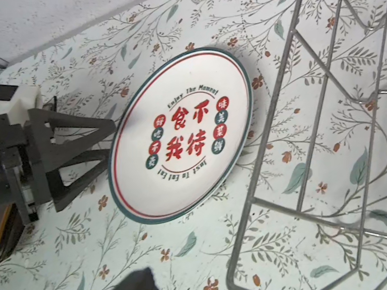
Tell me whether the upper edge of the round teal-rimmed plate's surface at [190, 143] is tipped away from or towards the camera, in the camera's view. away from the camera
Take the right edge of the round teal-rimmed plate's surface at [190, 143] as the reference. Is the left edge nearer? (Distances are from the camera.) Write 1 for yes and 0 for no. 0
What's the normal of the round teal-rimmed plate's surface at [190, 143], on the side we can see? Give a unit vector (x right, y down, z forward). [-0.63, -0.34, -0.70]
